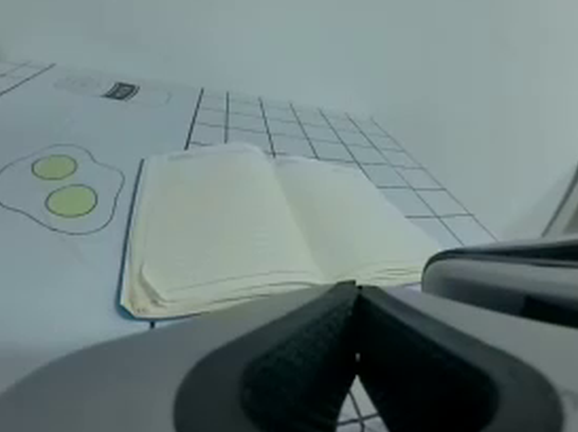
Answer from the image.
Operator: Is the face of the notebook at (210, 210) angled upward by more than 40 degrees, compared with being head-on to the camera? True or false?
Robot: true
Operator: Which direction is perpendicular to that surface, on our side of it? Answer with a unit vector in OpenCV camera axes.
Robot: [0.11, -0.78, -0.62]
